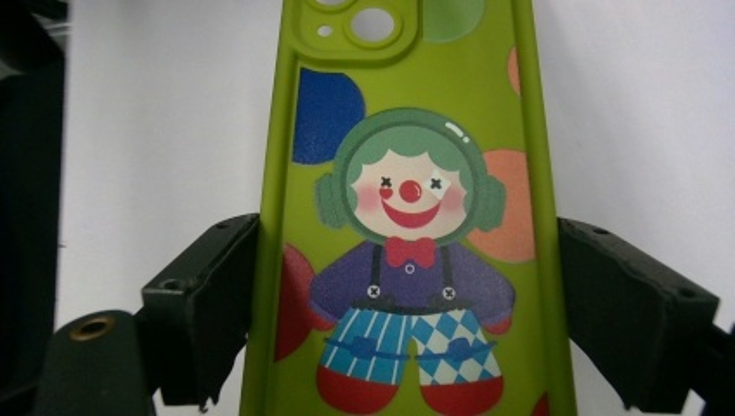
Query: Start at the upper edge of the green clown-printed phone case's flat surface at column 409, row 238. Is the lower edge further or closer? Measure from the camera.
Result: Closer
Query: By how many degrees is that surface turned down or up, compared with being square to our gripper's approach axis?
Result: 32° up
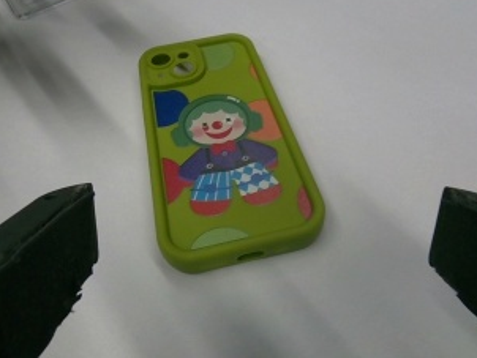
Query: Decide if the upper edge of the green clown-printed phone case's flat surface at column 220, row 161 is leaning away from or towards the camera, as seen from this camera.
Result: Away
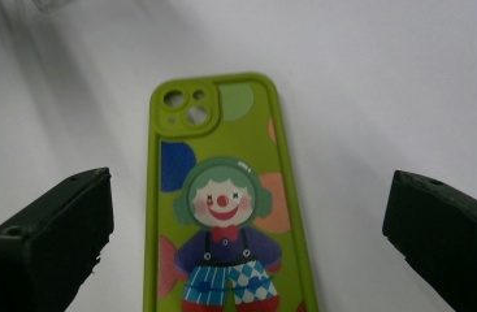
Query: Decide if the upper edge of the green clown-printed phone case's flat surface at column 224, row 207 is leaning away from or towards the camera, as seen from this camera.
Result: Away
